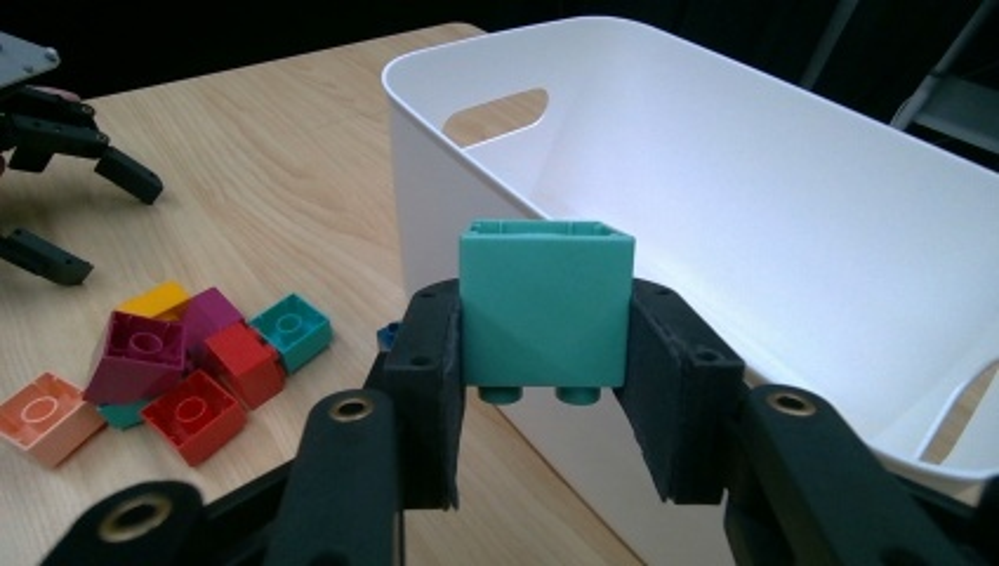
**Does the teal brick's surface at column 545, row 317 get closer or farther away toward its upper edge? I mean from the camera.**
Closer.

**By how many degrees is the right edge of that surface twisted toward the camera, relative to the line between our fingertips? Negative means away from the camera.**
2

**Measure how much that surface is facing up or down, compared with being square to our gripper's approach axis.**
Up by 7 deg.

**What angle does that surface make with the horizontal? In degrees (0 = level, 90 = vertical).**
55 deg.

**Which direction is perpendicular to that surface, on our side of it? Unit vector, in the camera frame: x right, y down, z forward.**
(-0.02, 0.18, -0.98)

